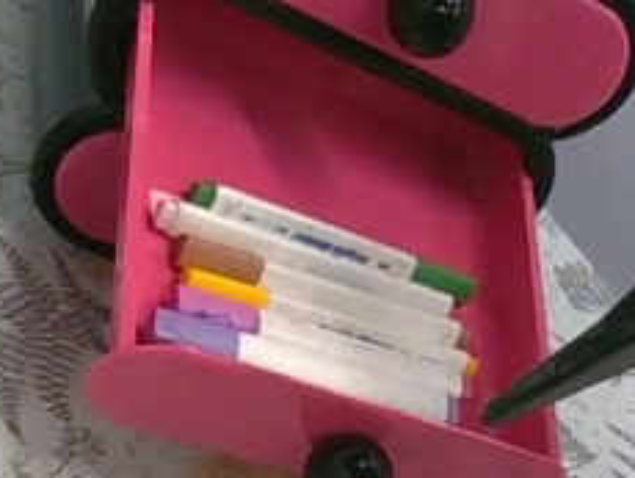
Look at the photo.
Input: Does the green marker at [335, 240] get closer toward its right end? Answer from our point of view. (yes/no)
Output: No.
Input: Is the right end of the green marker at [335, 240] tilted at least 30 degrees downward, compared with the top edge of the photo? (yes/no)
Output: No.
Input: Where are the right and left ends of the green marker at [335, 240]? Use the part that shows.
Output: [475, 291] and [191, 189]
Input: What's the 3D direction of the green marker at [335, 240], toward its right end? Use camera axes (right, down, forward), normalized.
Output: [0.86, 0.29, 0.42]
